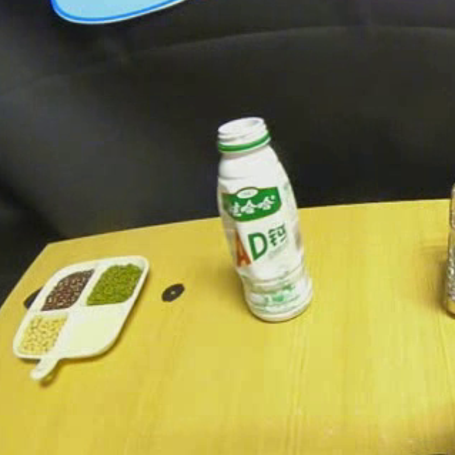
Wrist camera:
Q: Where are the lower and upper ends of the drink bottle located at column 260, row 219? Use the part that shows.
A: column 288, row 319 and column 238, row 118
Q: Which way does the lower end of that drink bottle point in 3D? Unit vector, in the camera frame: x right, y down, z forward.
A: (0.26, 0.89, 0.38)
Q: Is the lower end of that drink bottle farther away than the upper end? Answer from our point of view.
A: yes
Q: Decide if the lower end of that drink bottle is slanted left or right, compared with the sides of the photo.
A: right
